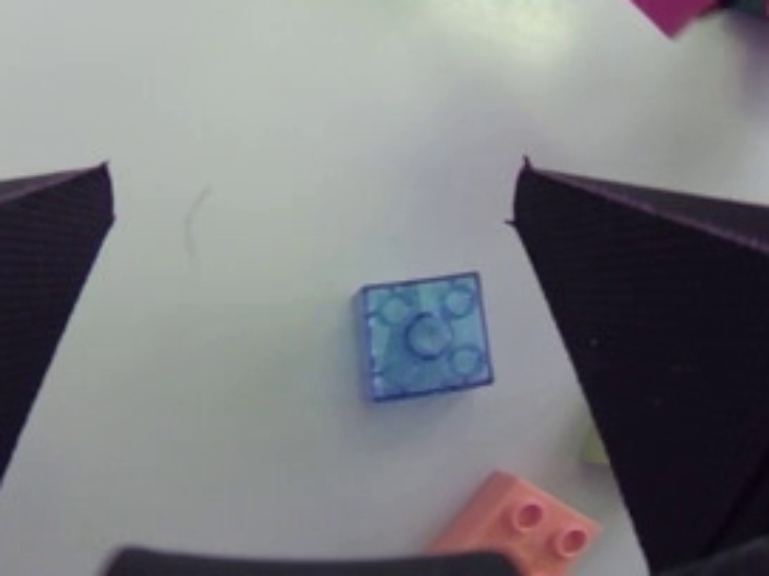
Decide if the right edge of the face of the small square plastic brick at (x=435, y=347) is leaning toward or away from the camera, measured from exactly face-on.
away
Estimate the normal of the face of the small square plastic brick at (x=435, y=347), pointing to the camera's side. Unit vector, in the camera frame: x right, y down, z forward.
[0.16, -0.15, -0.98]
